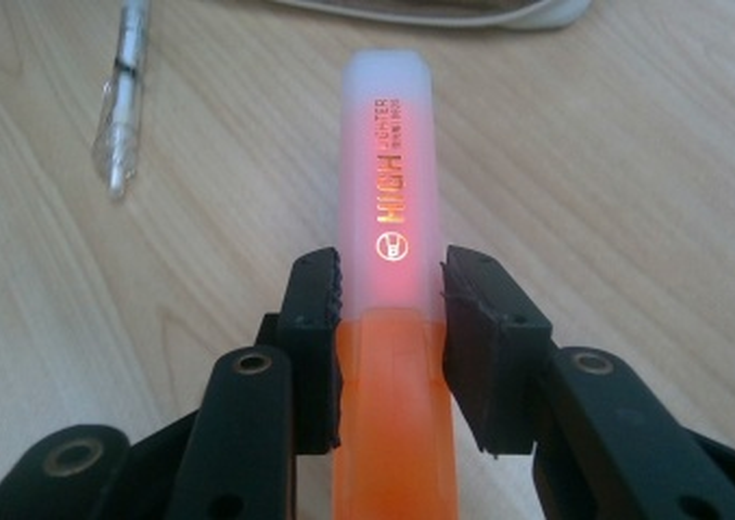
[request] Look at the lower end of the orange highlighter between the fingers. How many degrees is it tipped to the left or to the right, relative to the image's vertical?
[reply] 3° right
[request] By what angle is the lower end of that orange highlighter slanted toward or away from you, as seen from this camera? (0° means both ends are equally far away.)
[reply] 29° toward
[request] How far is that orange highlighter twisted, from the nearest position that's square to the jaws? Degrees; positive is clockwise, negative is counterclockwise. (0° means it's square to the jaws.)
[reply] -1
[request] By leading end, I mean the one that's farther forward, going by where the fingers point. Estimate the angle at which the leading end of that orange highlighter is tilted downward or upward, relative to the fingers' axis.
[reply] 47° up
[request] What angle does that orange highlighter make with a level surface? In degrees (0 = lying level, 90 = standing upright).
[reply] 0°
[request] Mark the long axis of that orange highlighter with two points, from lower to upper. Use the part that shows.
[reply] (402, 519) and (380, 49)
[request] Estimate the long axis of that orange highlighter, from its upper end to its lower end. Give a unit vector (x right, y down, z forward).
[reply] x=0.02, y=0.90, z=-0.43
